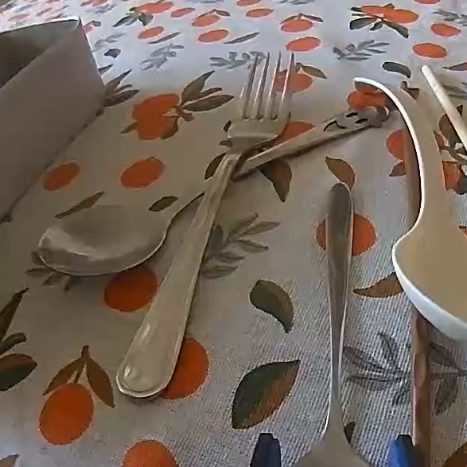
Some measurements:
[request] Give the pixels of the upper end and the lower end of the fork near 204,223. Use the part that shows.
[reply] 289,54 and 135,398
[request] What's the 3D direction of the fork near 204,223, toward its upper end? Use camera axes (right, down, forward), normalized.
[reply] (0.28, -0.73, 0.62)
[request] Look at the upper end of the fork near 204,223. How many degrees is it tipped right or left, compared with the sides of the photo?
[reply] 24° right.
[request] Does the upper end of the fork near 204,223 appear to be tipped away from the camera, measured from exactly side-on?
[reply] Yes.
